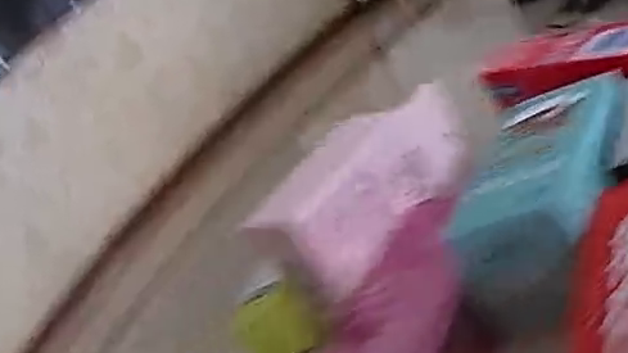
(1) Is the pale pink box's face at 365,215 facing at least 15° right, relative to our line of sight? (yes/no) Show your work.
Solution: Normal (right, down, forward): (0.52, -0.11, -0.85)
Result: yes
